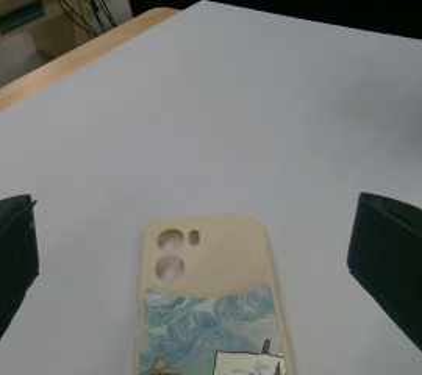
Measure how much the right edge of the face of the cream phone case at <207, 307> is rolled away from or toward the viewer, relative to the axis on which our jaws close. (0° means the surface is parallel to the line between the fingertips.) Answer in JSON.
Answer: {"direction": "toward", "degrees": 8}
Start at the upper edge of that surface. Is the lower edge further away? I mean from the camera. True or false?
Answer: False
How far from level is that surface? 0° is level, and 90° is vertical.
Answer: 2°
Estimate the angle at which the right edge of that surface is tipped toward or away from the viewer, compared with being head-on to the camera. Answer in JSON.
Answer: {"direction": "toward", "degrees": 1}
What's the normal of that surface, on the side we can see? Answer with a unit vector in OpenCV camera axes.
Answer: [-0.03, -0.70, -0.71]
